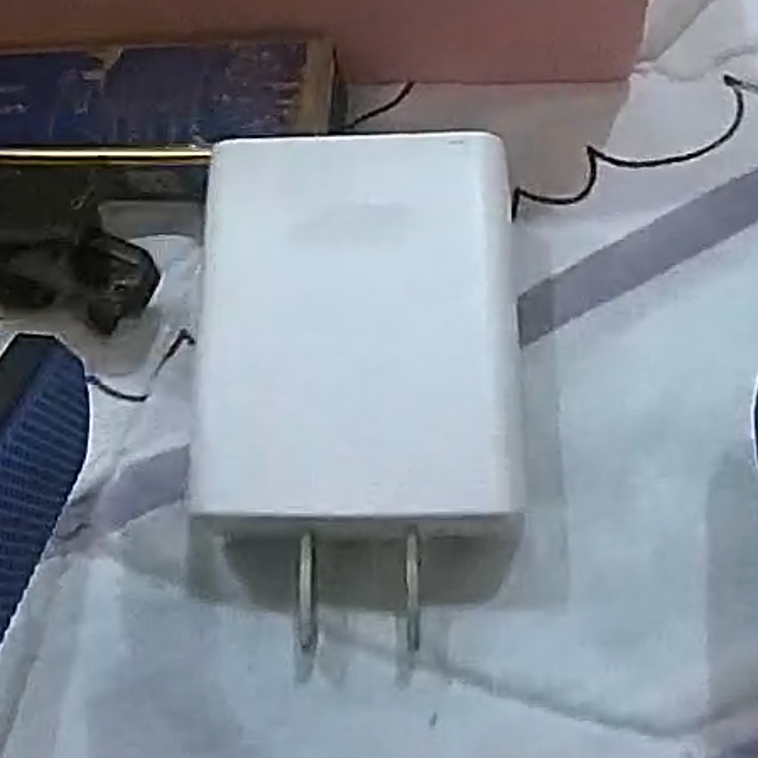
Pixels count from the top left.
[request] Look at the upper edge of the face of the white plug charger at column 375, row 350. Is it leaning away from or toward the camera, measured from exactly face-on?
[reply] away from the camera
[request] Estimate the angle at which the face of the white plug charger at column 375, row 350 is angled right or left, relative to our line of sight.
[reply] left by 4 degrees
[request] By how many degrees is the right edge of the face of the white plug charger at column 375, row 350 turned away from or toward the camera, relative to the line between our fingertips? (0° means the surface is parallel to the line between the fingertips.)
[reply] toward the camera by 2 degrees
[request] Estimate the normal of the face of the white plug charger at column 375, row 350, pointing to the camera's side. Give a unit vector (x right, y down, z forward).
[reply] (-0.06, -0.28, -0.96)
